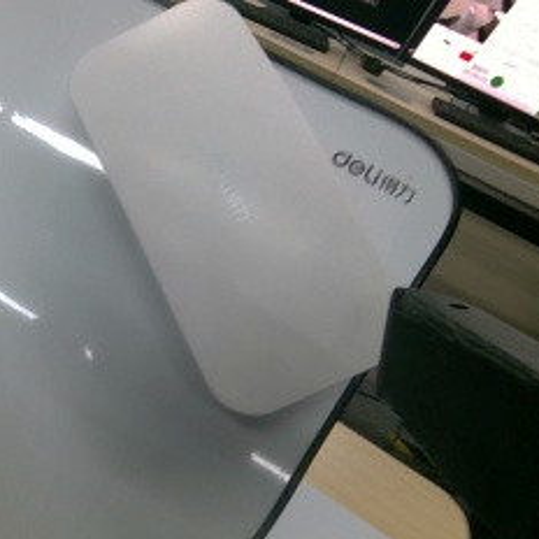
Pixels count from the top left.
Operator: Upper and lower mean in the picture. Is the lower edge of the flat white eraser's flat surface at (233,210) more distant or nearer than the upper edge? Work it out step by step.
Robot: Normal (right, down, forward): x=0.10, y=-0.15, z=-0.98
Result: nearer
